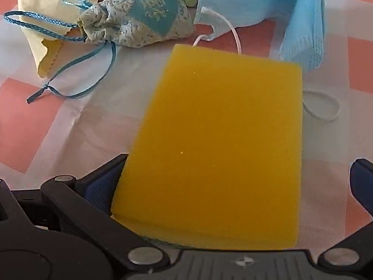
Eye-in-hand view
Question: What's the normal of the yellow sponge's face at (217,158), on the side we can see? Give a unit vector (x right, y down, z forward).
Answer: (-0.06, -0.56, -0.83)

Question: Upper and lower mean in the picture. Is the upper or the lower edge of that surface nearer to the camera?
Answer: Lower.

